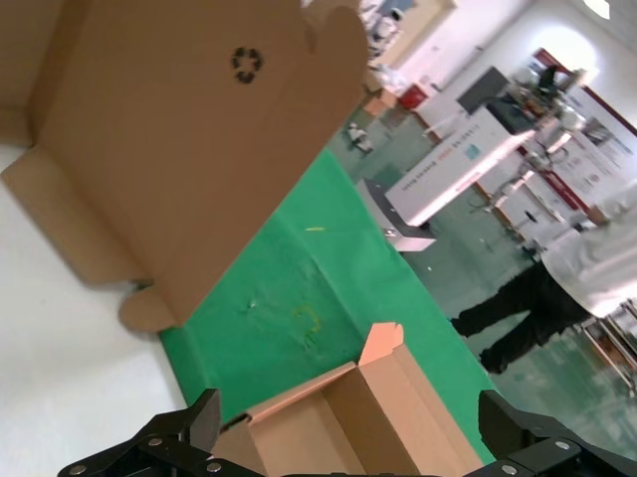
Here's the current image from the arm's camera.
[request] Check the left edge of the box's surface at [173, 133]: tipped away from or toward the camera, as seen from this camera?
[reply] away
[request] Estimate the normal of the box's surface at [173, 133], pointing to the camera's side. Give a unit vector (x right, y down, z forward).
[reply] [-0.46, 0.22, -0.86]
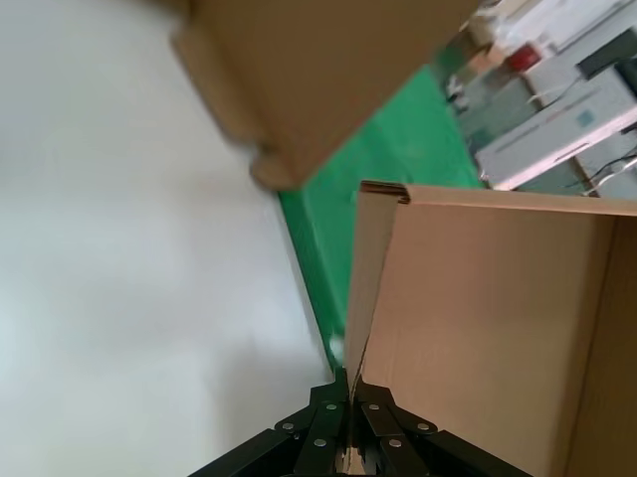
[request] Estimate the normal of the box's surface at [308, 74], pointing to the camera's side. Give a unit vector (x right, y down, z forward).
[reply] [-0.64, 0.23, -0.73]
